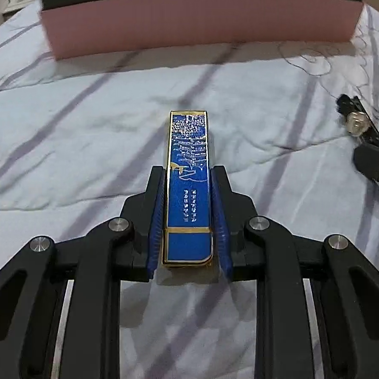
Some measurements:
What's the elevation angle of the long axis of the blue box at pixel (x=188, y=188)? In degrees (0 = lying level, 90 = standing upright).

6 degrees

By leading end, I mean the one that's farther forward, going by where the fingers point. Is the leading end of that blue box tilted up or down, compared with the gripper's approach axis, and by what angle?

up by 38 degrees

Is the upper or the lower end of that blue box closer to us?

the lower end

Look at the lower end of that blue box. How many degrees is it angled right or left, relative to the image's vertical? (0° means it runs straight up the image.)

0 degrees

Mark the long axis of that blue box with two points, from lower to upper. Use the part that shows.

(x=189, y=265) and (x=188, y=111)

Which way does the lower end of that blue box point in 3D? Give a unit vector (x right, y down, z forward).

[0.01, 0.95, -0.32]

